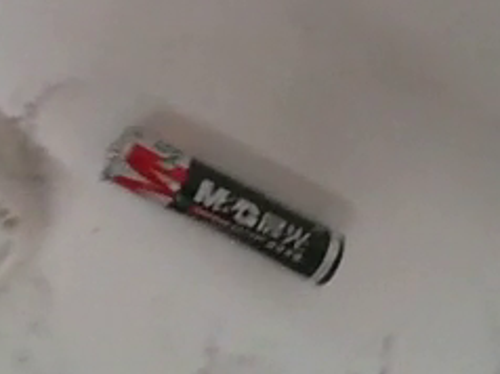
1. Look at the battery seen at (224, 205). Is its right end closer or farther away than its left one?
farther away
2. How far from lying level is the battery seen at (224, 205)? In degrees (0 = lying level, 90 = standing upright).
2 degrees
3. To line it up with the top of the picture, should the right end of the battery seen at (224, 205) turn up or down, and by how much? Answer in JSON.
{"turn": "up", "degrees": 28}
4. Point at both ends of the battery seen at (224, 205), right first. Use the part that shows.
(338, 266) and (112, 145)
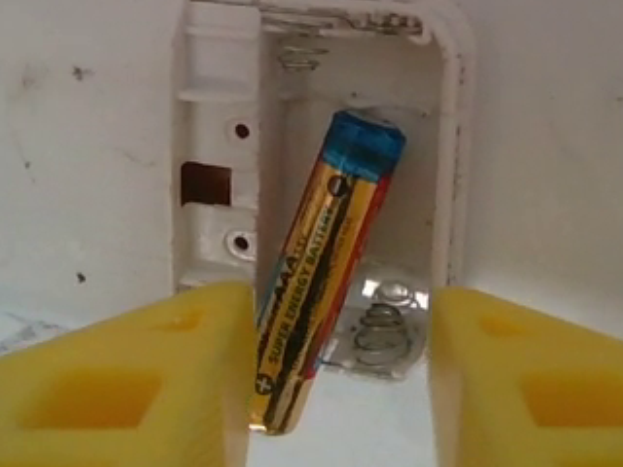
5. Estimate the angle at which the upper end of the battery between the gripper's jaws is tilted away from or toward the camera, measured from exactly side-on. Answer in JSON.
{"direction": "toward", "degrees": 24}
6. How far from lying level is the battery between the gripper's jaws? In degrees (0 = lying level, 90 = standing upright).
7 degrees
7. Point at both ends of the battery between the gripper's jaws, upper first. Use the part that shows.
(366, 115) and (262, 431)
